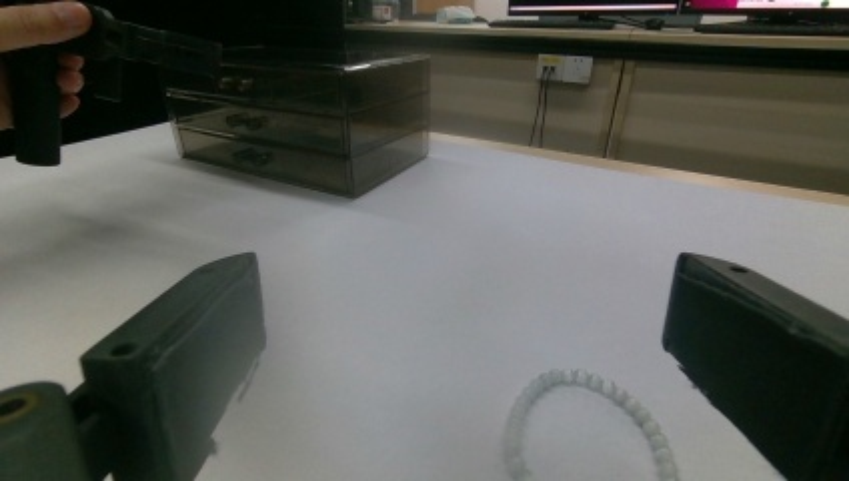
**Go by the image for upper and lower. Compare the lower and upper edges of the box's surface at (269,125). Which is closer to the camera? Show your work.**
Normal (right, down, forward): [-0.48, 0.43, -0.77]
Result: upper

